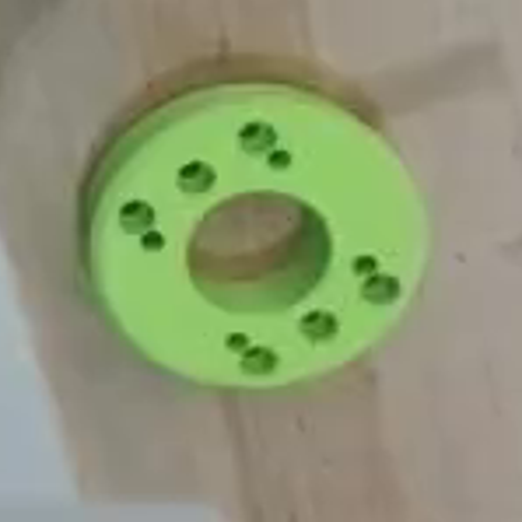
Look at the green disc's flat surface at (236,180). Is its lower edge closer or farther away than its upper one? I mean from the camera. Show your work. Normal (right, down, forward): x=0.24, y=0.45, z=-0.86
Result: Farther away
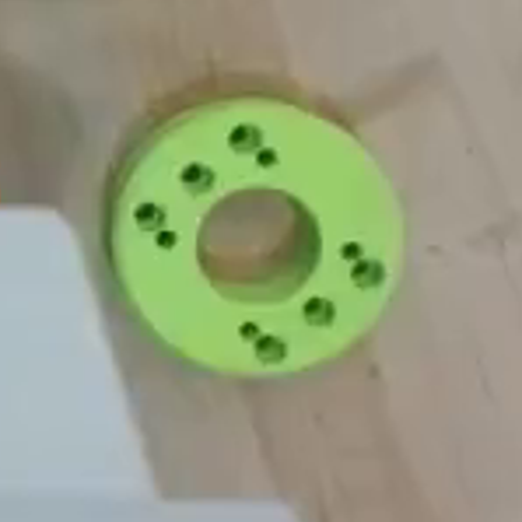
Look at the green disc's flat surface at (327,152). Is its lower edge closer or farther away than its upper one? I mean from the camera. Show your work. Normal (right, down, forward): x=0.25, y=0.30, z=-0.92
Result: Farther away
